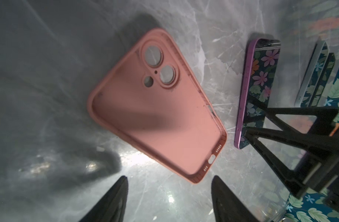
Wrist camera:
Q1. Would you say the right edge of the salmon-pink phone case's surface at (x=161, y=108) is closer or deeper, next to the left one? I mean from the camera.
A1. Deeper.

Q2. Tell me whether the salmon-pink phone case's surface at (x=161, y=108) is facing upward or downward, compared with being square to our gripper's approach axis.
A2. Upward.

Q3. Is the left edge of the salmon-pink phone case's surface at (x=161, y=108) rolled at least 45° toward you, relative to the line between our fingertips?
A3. No.

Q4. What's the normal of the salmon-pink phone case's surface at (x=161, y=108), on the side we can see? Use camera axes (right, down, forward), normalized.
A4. [0.50, 0.25, -0.83]

